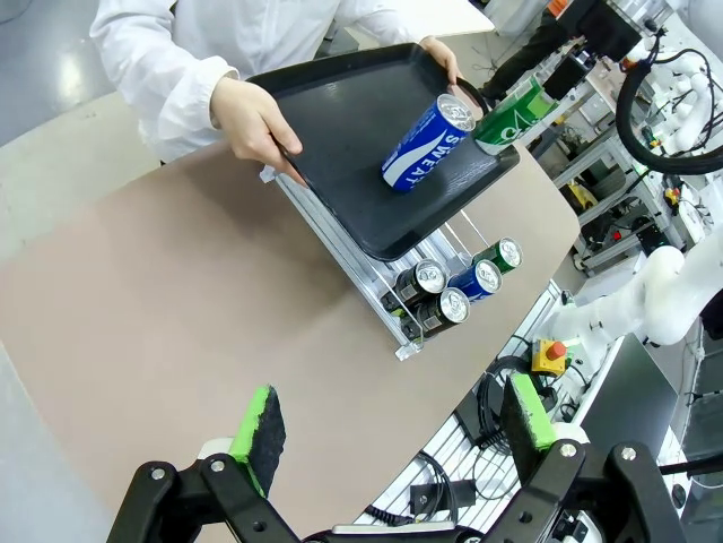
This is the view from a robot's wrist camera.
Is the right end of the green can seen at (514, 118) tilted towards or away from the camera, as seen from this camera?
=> Towards.
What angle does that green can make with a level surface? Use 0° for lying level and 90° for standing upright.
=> 82 degrees.
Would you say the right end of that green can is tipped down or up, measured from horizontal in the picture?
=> Up.
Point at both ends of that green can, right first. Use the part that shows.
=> (549, 93) and (479, 144)
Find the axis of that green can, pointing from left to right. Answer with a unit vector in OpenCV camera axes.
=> x=0.41, y=-0.23, z=-0.88
